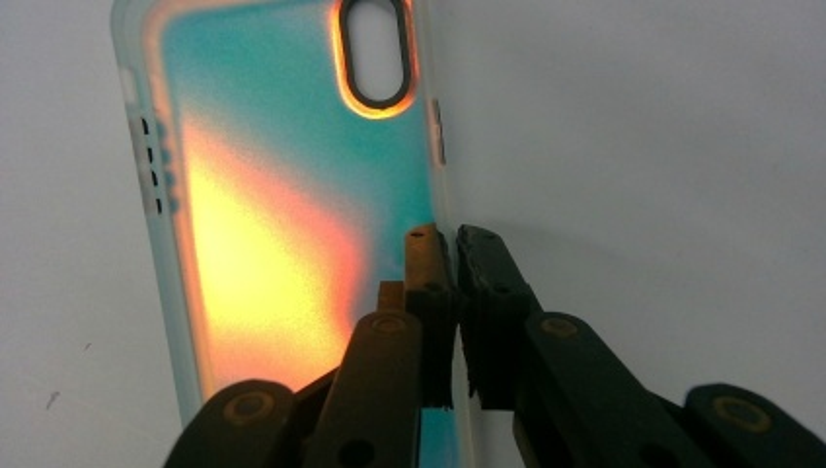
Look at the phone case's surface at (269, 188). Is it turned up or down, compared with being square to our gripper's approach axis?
Up.
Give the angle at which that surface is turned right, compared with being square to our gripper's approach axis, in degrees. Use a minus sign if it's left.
-1
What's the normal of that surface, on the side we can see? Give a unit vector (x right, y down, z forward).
[-0.01, 0.12, -0.99]
